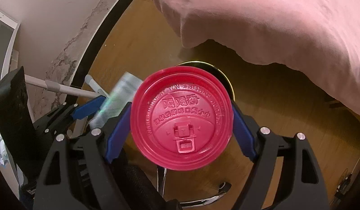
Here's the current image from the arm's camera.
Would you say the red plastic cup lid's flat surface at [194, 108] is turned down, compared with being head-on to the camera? Nope.
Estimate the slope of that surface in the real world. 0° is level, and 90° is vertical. 13°.
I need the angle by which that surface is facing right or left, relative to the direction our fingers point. 8° left.
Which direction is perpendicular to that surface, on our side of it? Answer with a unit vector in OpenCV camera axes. [-0.11, -0.18, -0.98]
